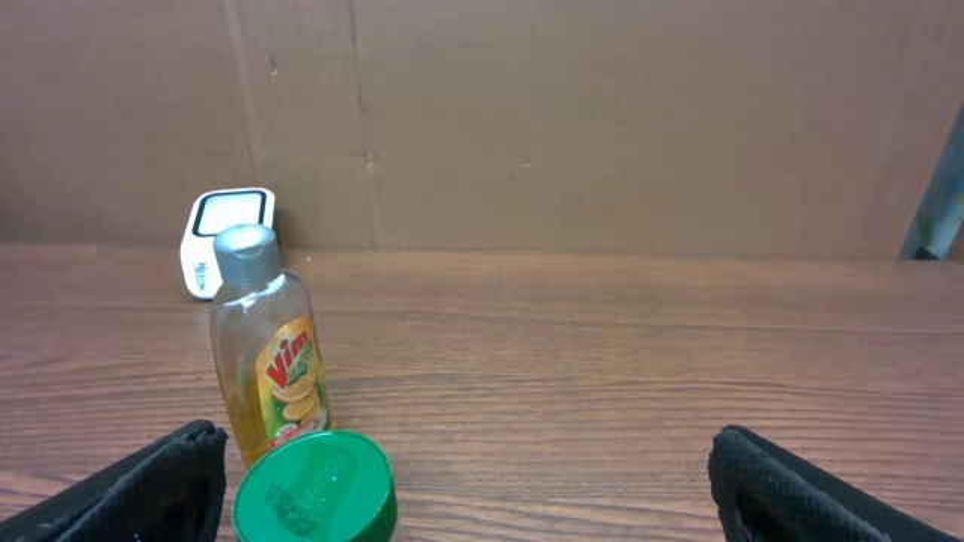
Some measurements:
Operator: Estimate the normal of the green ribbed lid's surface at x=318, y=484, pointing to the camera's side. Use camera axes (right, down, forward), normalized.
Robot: (0.01, -0.89, -0.46)
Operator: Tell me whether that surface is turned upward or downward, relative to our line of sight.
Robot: Up.
